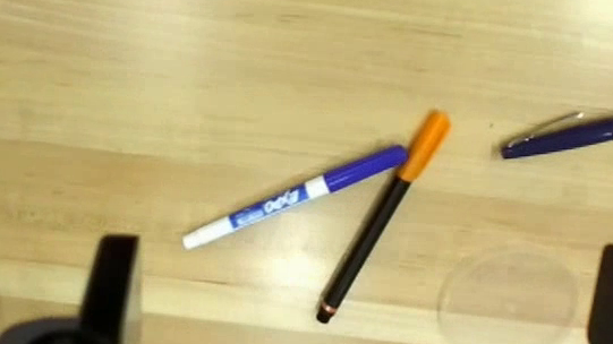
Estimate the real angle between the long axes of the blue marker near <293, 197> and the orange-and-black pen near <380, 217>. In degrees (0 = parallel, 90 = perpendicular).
38°
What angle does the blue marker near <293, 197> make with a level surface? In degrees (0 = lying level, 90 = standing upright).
1°
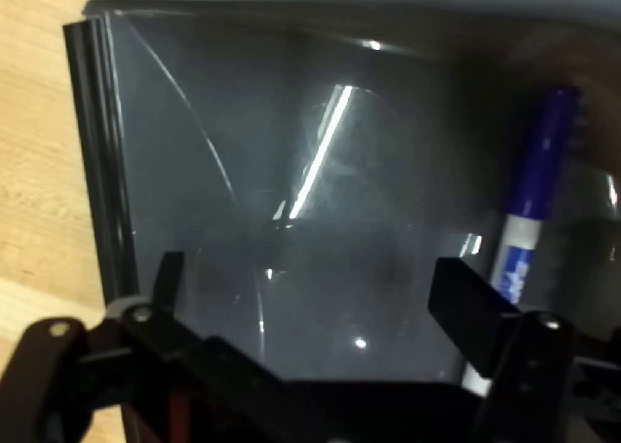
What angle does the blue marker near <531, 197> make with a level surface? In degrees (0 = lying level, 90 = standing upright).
5°
